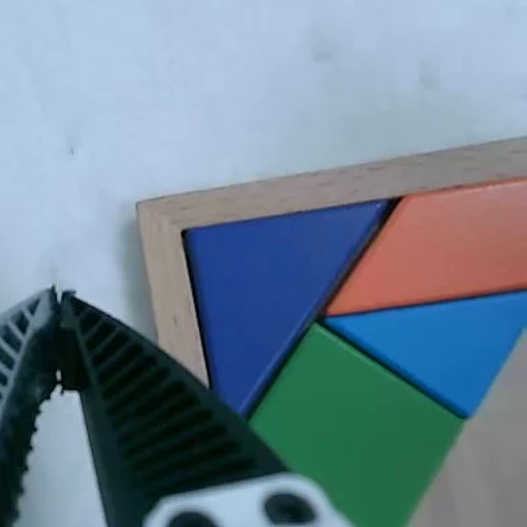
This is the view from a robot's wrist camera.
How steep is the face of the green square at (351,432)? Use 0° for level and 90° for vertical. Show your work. Normal (right, down, forward): x=0.19, y=-0.12, z=-0.97
Up: x=0.12, y=-0.22, z=-0.97
Result: 7°
